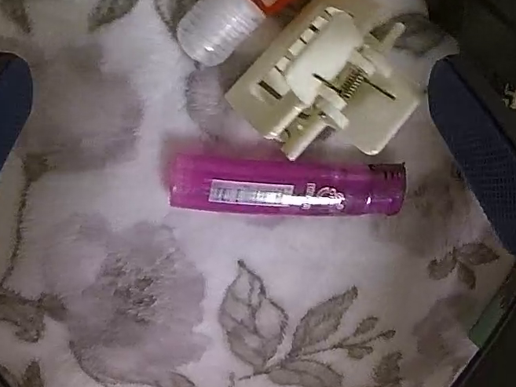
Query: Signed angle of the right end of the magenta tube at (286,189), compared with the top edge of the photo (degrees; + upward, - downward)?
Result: -3
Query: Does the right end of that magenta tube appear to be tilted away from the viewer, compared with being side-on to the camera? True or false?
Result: True.
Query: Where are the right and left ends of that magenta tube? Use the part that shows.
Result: (404,190) and (168,178)
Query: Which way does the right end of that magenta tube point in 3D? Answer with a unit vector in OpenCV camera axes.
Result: x=0.98, y=0.08, z=0.20
